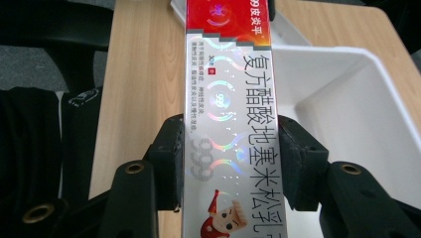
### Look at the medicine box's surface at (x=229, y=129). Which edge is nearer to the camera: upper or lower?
Lower.

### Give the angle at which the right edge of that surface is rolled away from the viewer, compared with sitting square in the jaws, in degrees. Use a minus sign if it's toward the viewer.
0

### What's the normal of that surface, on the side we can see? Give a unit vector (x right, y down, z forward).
x=0.00, y=-0.23, z=-0.97

